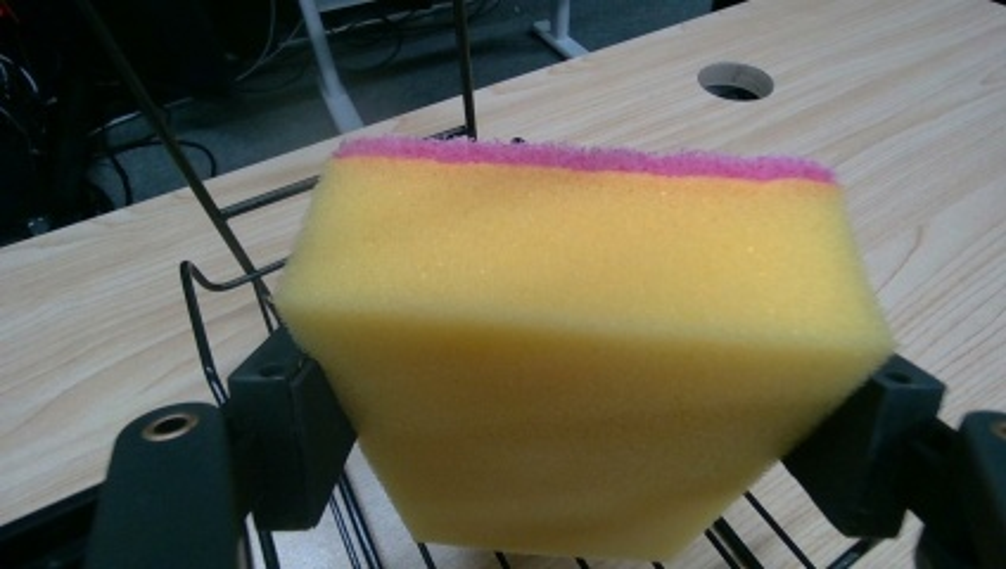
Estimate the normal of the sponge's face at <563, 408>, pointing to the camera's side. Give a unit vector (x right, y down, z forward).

x=-0.10, y=0.76, z=-0.64

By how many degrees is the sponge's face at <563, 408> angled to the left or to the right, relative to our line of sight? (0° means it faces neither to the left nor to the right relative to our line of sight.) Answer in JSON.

{"direction": "left", "degrees": 4}

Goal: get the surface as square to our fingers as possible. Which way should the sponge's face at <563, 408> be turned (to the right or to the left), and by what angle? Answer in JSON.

{"turn": "right", "degrees": 7}

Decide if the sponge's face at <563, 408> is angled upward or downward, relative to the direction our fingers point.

Down

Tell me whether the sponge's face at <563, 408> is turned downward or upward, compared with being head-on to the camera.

Down

